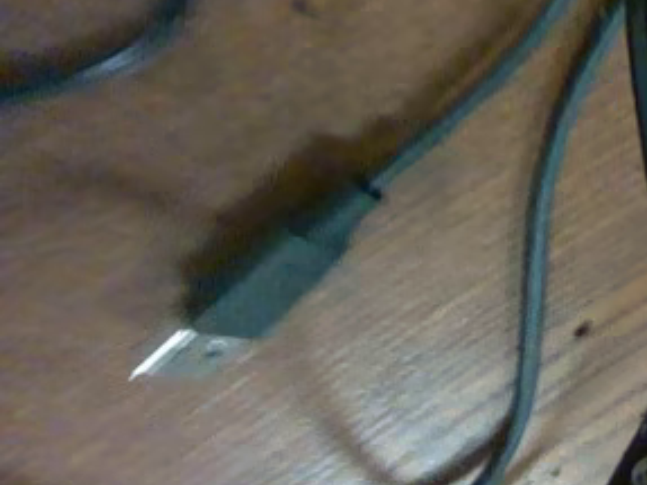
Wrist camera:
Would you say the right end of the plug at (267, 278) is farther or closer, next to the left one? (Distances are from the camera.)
closer
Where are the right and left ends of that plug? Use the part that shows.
(369, 185) and (147, 389)
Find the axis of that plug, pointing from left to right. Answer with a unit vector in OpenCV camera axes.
(0.60, -0.61, -0.52)
